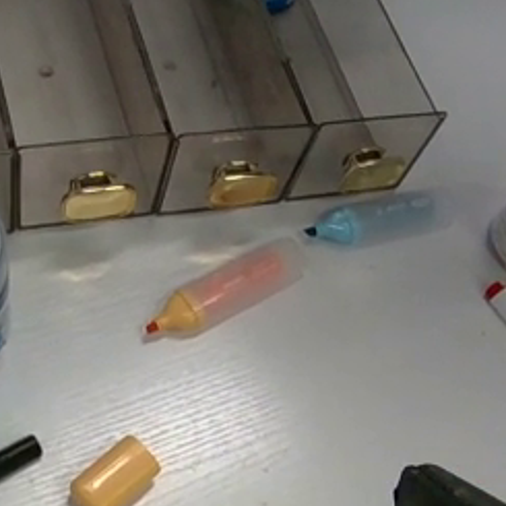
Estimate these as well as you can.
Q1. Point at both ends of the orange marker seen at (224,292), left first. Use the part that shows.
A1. (146,333) and (303,251)

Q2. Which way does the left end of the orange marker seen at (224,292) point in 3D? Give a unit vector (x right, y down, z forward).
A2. [-0.77, 0.38, -0.51]

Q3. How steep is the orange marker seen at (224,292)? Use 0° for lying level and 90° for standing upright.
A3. 0°

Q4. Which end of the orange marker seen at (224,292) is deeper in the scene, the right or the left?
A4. right

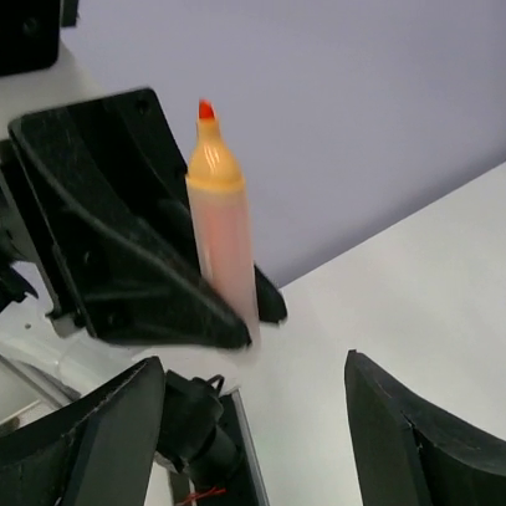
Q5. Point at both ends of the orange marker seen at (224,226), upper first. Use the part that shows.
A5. (200,100) and (246,342)

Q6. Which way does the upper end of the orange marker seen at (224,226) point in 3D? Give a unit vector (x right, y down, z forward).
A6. [-0.15, -0.92, -0.37]

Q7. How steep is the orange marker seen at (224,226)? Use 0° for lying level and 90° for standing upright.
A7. 68°

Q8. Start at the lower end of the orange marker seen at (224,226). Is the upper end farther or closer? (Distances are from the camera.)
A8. closer

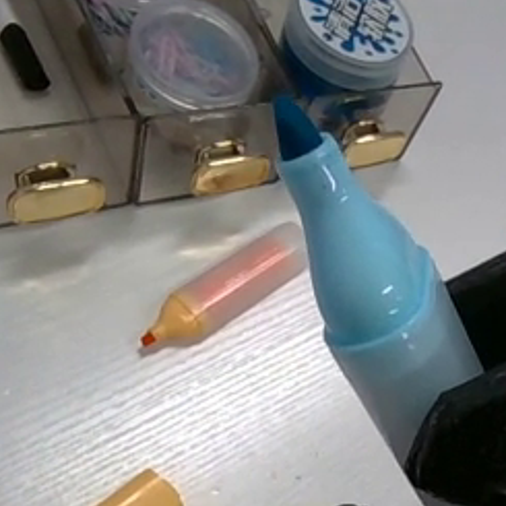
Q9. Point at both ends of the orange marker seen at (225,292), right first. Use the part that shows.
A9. (306,235) and (140,351)

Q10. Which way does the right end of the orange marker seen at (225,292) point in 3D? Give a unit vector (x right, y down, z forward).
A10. [0.73, -0.52, 0.45]

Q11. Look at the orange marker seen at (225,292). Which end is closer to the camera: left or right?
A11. left

